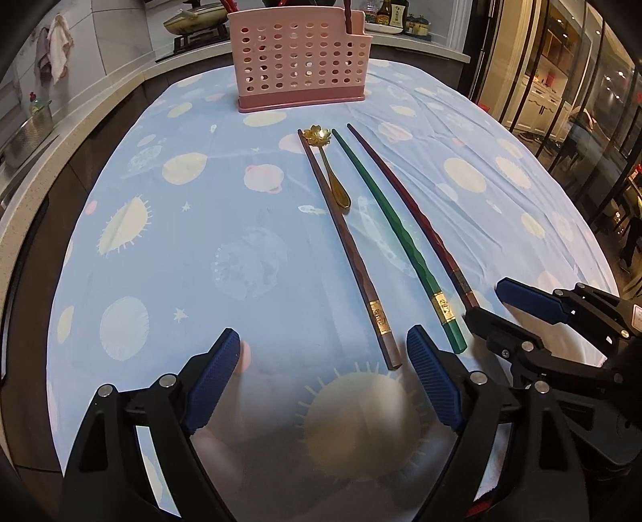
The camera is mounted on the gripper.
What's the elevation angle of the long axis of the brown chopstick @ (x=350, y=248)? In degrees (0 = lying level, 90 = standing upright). 0°.
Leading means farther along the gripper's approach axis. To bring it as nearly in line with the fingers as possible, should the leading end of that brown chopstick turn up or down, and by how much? Turn it 43° down.
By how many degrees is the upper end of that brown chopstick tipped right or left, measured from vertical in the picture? 22° left.
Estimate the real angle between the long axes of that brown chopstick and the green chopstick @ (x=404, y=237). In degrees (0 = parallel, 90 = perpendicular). 1°.
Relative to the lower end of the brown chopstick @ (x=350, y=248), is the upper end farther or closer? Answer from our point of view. Farther.
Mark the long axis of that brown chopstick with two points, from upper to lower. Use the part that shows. (x=298, y=130) and (x=397, y=368)
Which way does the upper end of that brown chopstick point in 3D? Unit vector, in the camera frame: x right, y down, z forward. (-0.27, -0.82, 0.51)
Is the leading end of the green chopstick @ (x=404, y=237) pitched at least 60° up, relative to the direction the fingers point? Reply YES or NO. NO
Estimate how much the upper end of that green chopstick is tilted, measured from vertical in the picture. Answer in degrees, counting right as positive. -30
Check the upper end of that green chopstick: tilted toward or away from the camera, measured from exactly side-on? Away.
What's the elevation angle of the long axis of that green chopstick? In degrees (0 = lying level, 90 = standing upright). 1°.
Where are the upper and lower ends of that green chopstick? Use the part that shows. (x=332, y=129) and (x=462, y=352)
